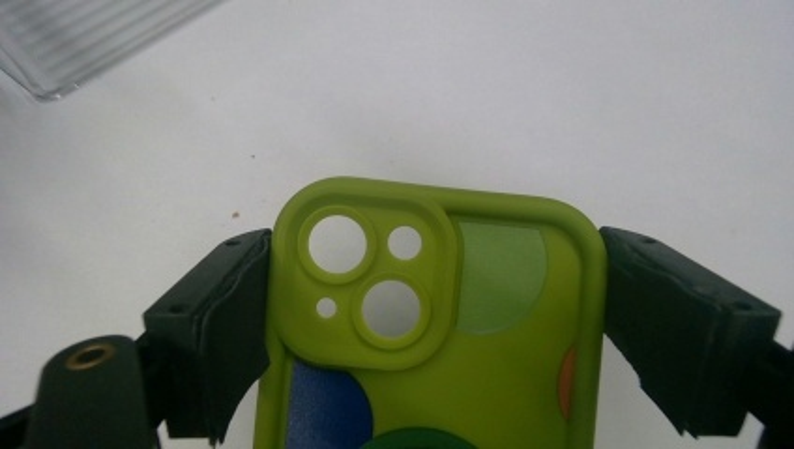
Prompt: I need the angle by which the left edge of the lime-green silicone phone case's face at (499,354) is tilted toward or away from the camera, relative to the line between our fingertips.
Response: away by 1 degree

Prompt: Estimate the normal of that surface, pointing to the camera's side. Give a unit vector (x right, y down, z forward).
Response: (0.00, 0.02, -1.00)

